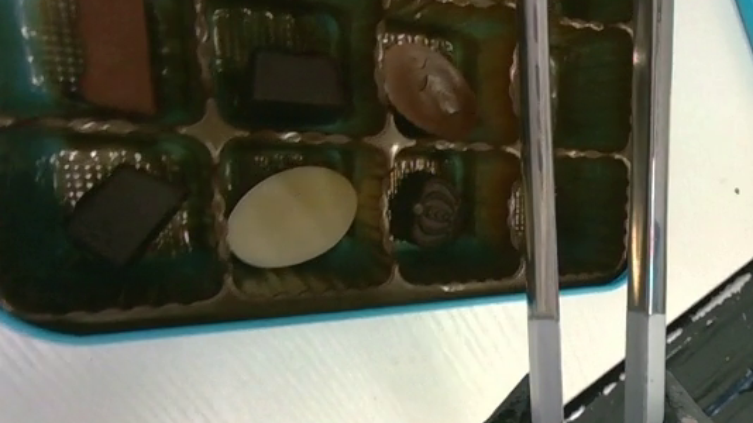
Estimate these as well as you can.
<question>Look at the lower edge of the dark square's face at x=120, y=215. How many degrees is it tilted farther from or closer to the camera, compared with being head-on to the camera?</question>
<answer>closer to the camera by 6 degrees</answer>
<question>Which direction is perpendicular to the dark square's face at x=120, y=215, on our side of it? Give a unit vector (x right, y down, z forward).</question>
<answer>x=0.43, y=-0.12, z=-0.89</answer>
